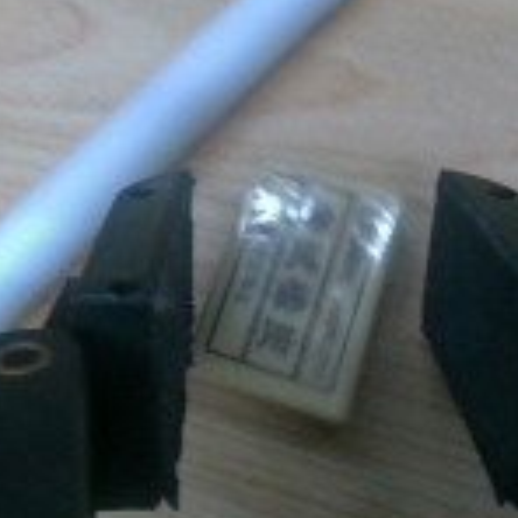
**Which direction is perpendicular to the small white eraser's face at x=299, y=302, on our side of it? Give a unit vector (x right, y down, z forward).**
x=-0.07, y=-0.26, z=-0.96

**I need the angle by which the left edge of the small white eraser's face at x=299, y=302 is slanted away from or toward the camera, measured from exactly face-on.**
1 deg away from the camera

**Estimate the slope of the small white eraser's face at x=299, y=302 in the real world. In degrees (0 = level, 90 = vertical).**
0 deg

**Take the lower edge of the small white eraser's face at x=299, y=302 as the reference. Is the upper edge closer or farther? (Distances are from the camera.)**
Farther

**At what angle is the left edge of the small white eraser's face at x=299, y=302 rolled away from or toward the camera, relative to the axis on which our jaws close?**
6 deg away from the camera

